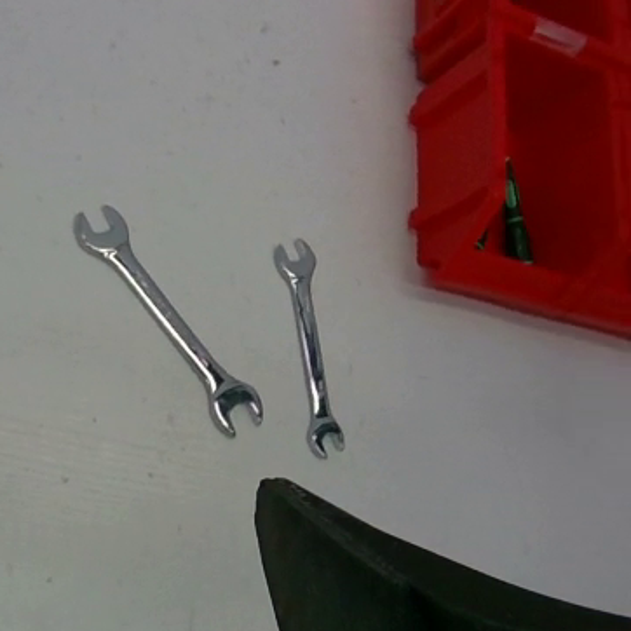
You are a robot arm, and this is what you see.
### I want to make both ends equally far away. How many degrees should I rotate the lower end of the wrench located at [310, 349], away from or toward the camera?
Turn it away from the camera by 12°

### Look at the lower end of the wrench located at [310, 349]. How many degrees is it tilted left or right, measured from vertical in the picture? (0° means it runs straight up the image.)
Right by 10°

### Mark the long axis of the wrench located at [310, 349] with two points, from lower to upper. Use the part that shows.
[328, 457] and [291, 240]

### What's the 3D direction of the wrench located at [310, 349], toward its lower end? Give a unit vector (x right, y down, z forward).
(0.18, 0.95, -0.24)

